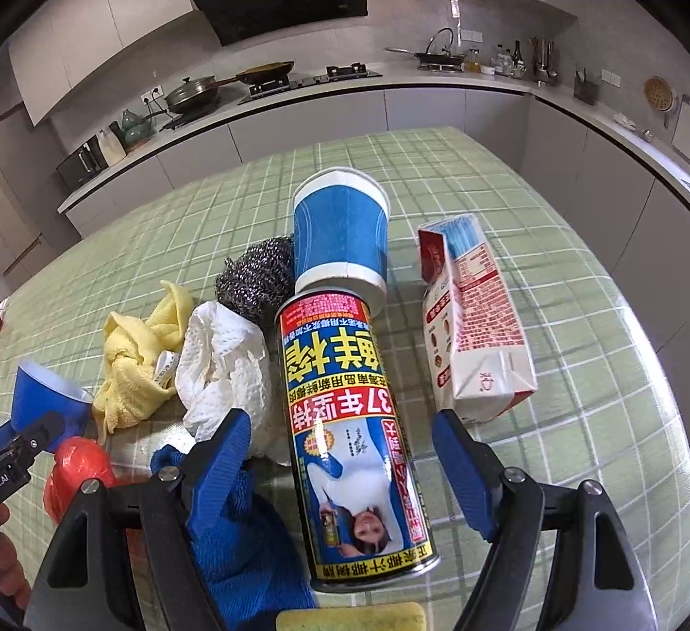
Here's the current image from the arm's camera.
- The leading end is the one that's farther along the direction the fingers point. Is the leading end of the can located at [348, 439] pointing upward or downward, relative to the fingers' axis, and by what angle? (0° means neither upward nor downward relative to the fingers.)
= up by 41 deg
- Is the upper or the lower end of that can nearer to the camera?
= lower
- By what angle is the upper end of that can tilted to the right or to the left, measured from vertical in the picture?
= left by 11 deg
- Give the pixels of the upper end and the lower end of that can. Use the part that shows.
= [320, 288] and [377, 587]
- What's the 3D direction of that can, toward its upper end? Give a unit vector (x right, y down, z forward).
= (-0.18, -0.78, 0.60)
